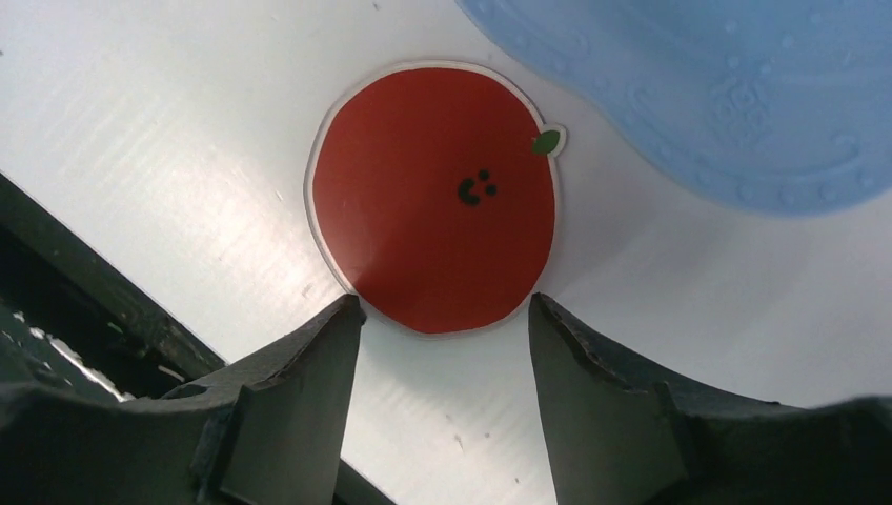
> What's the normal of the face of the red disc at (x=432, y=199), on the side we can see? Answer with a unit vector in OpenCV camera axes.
(-0.02, 0.18, -0.98)
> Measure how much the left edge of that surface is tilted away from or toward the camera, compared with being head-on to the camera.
Away by 3 degrees.
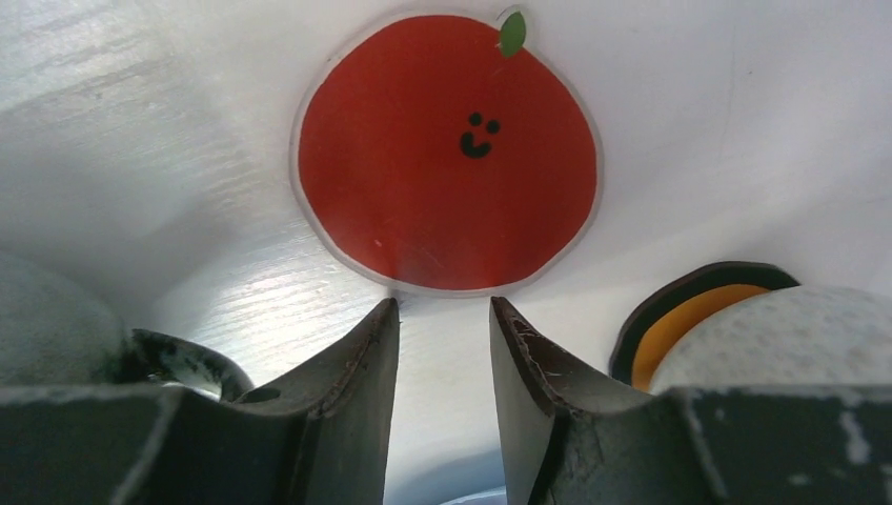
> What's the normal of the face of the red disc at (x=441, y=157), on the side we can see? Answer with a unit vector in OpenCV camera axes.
(0.09, 0.54, -0.83)
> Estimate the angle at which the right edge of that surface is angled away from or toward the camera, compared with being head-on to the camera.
Away by 5 degrees.
